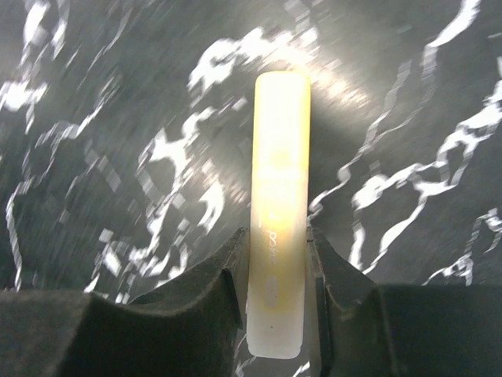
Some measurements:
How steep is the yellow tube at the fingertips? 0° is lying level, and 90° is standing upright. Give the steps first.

Ends: lower 276,358; upper 283,71
Axis, upper to lower (right, down, forward): x=-0.03, y=1.00, z=-0.02
Up: x=-0.12, y=0.22, z=-0.97
Result: 14°

